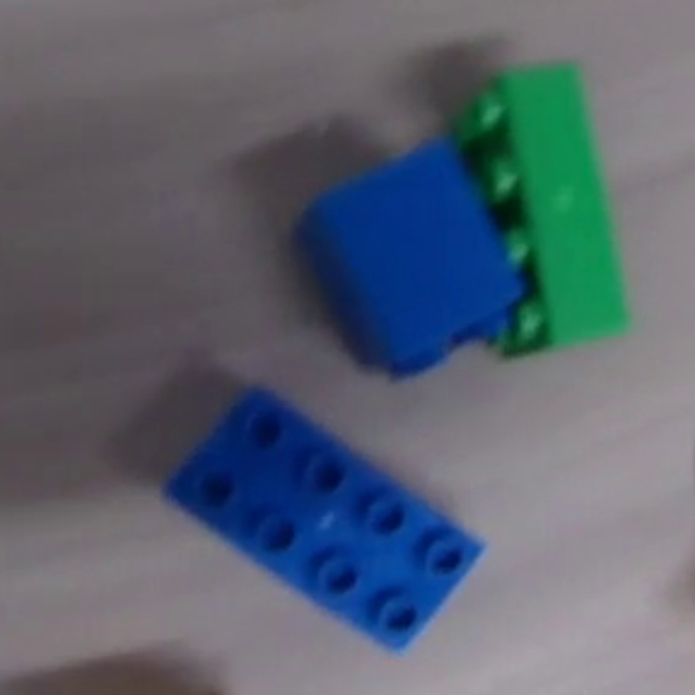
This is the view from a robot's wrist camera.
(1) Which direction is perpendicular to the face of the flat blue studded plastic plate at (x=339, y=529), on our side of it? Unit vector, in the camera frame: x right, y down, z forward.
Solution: (0.23, -0.09, -0.97)
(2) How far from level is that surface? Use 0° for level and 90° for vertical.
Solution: 2 deg
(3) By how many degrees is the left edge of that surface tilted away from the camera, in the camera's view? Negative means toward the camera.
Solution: -13
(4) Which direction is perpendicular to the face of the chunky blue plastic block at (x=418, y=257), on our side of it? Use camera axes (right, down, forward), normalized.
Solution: (0.18, -0.07, -0.98)
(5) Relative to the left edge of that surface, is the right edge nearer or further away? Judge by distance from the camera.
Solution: further away
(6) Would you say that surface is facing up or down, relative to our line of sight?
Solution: up
